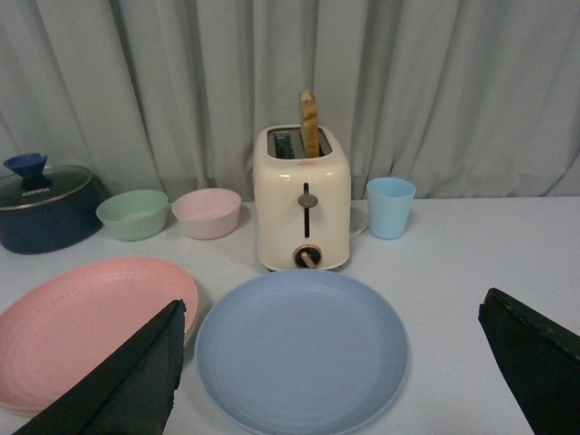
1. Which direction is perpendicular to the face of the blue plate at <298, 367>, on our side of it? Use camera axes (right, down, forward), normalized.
x=-0.02, y=-0.86, z=-0.51
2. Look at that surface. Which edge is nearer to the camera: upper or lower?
the lower edge
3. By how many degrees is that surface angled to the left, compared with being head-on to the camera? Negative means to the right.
1
